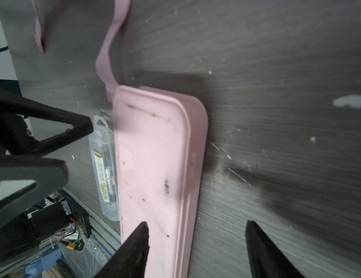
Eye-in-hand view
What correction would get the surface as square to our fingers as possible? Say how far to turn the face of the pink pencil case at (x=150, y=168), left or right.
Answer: Turn it right by 35 deg
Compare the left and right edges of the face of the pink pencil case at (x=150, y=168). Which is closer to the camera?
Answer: Right
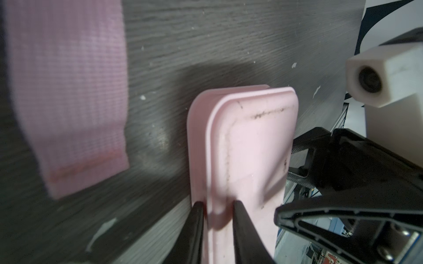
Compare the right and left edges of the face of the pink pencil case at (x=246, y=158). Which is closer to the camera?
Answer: Left
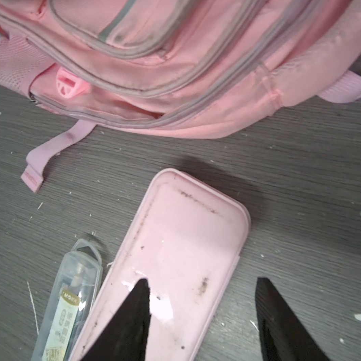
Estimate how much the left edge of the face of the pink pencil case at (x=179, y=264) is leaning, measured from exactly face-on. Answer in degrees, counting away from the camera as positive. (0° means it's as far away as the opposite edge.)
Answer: 22
